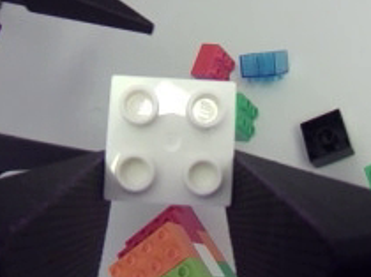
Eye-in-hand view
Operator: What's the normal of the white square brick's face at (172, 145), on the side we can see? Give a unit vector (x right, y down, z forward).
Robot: [0.08, 0.07, -0.99]
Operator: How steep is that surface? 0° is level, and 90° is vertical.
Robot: 44 degrees
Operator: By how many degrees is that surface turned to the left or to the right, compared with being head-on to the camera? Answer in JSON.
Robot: {"direction": "right", "degrees": 2}
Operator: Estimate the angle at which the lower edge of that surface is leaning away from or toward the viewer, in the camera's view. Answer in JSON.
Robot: {"direction": "away", "degrees": 5}
